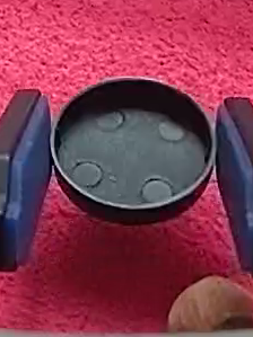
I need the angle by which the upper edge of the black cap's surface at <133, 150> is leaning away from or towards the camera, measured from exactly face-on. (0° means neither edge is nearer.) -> towards by 4°
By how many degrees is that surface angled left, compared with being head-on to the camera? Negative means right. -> -2
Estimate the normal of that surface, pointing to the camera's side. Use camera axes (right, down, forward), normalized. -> (0.03, 0.08, -1.00)
